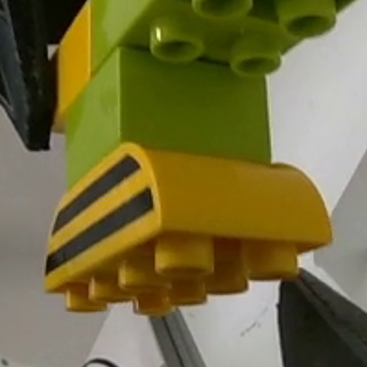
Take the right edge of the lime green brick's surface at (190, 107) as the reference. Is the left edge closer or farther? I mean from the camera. Closer
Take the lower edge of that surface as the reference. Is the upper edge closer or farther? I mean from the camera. Farther
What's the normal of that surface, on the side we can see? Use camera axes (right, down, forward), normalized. [0.38, -0.27, -0.89]
